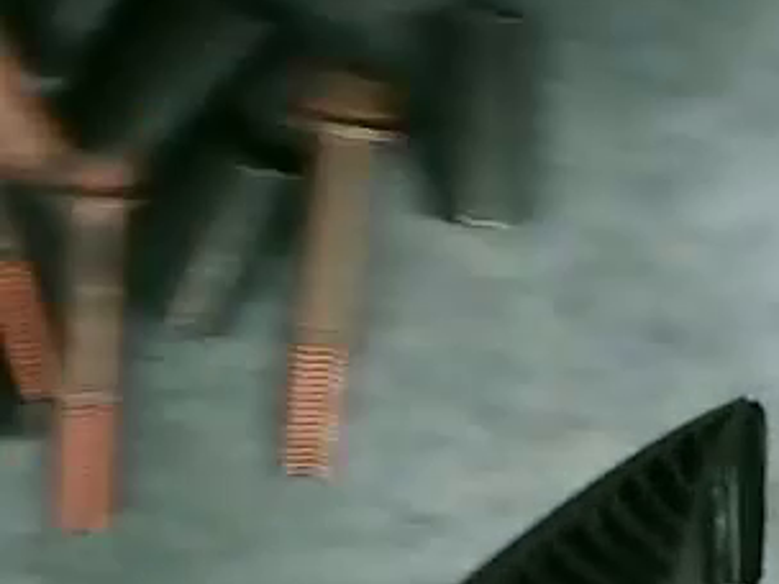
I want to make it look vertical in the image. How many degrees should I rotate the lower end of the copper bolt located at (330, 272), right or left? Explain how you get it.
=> Ends: lower (304, 475); upper (356, 76)
Result: turn it right by 7 degrees
